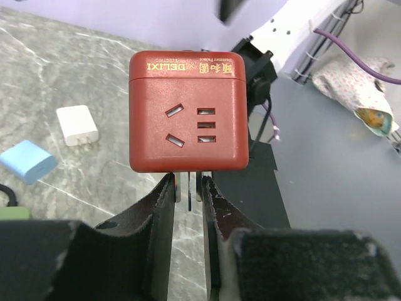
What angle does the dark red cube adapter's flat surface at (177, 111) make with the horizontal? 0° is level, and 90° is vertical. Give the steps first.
Normal (right, down, forward): [0.05, -0.03, -1.00]
Up: [0.27, -0.66, -0.70]
Result: 43 degrees

